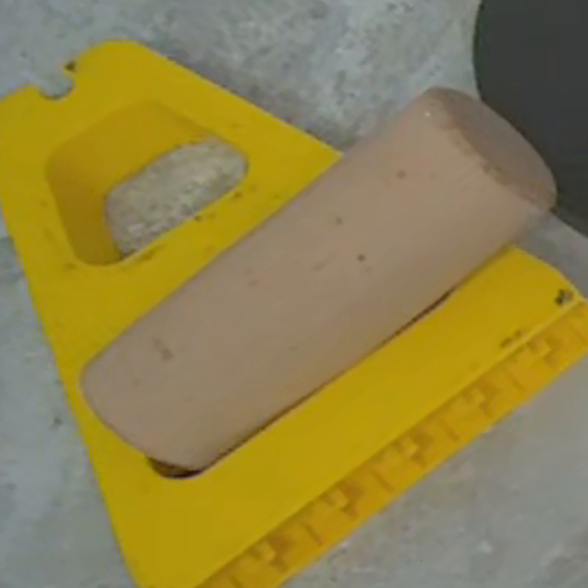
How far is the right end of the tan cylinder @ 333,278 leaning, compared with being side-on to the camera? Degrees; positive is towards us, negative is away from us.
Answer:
23
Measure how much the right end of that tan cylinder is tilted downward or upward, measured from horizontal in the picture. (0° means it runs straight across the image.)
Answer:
37° up
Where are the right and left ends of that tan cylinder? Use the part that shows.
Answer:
521,135 and 121,439
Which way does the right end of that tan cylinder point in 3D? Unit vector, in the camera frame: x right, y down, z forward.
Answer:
x=0.66, y=-0.64, z=-0.40
